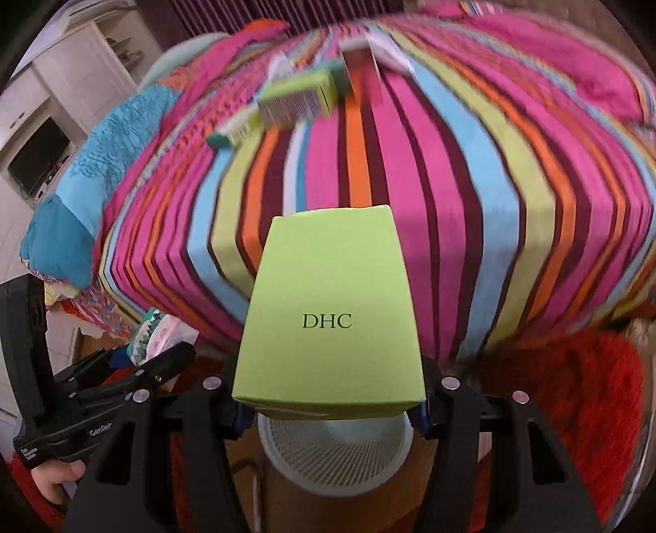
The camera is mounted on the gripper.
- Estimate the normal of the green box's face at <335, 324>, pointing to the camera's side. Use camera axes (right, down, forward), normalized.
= (-0.07, -0.61, -0.79)
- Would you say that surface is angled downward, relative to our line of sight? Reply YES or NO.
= NO
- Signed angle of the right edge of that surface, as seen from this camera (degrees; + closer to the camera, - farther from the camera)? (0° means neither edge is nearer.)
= 3
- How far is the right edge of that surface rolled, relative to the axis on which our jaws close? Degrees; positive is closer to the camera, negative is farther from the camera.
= 3
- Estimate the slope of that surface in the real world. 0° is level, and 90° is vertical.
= 17°
